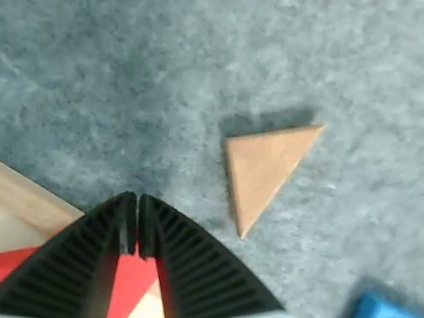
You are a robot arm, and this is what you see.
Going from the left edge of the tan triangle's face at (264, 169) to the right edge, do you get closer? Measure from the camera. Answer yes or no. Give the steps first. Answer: Normal (right, down, forward): x=0.17, y=0.14, z=-0.98
Result: no
